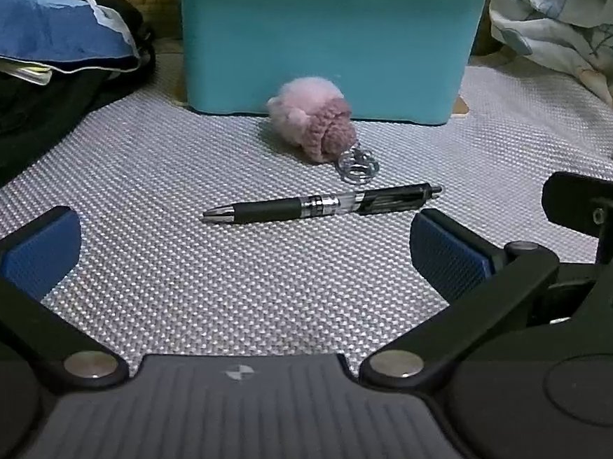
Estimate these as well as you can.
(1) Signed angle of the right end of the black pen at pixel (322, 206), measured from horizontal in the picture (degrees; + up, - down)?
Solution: 5
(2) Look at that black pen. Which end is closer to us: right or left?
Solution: The left end
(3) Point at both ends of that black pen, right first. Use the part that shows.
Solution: (442, 192) and (202, 215)
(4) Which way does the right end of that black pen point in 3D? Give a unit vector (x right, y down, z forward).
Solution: (0.95, -0.09, 0.29)
